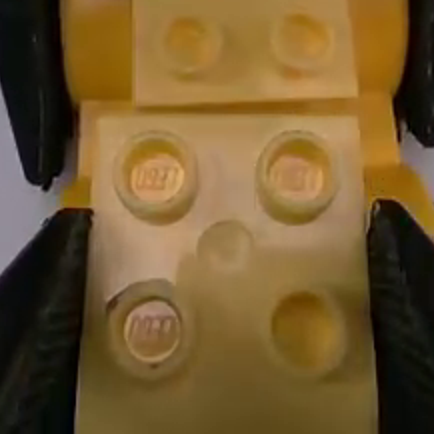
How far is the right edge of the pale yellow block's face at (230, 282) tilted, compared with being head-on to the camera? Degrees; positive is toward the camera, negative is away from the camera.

-2

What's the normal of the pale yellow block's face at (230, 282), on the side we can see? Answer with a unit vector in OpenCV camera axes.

[0.02, -0.16, -0.99]

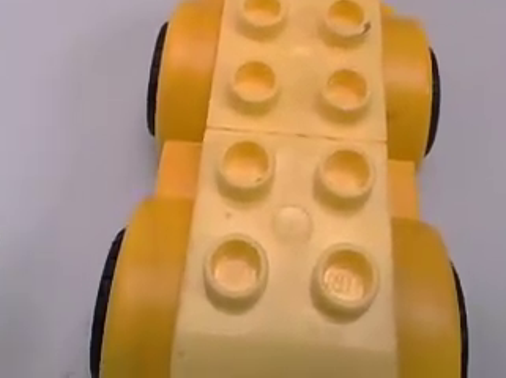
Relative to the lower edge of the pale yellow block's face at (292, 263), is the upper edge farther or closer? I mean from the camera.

farther

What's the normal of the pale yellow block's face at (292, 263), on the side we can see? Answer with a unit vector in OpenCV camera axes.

[-0.01, -0.36, -0.93]

